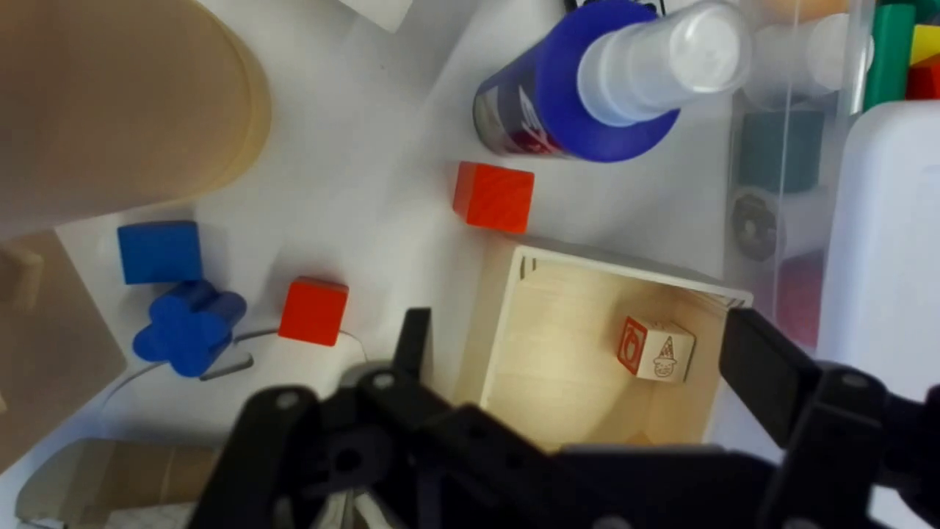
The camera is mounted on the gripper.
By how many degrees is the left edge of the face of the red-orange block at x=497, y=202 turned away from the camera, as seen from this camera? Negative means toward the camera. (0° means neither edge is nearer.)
-8
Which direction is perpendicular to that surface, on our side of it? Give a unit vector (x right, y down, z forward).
(0.09, 0.20, -0.98)
